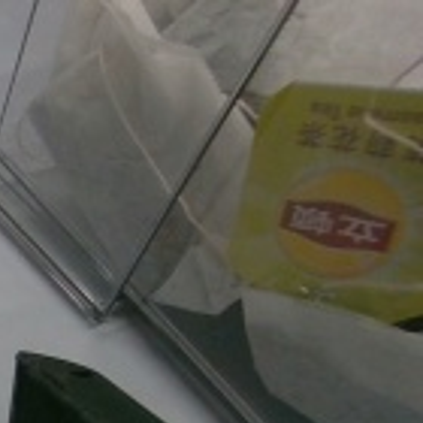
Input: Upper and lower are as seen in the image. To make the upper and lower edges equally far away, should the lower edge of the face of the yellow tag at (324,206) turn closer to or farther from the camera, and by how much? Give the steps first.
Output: Normal (right, down, forward): x=-0.56, y=0.20, z=-0.80
Result: turn it 13° closer to the camera
